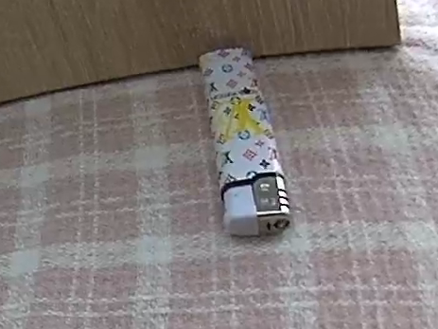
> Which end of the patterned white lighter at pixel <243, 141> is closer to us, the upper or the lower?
Lower
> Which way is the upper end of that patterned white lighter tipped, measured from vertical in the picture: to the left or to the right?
Left
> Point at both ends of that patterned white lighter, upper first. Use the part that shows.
<219, 47> and <260, 237>
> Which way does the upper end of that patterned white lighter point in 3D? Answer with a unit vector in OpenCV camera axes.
(-0.10, -0.75, 0.66)
